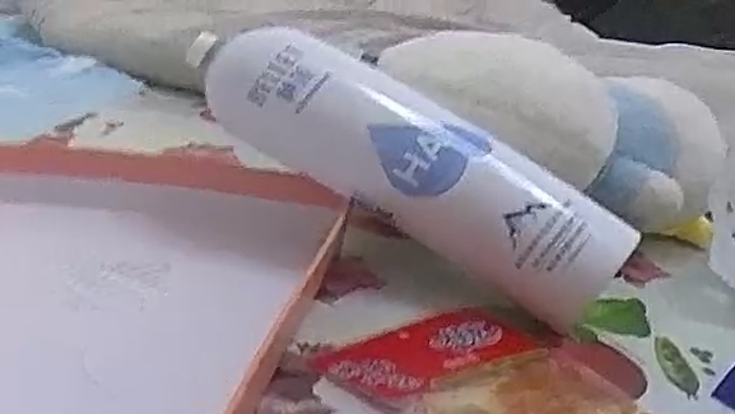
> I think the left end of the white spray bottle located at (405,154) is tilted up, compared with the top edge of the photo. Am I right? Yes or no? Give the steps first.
Ends: left (201,35); right (602,291)
Result: Yes
